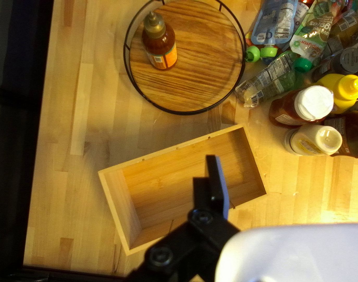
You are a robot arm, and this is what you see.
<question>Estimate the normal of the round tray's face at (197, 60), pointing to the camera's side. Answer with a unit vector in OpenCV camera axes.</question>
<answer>(-0.06, -0.03, -1.00)</answer>
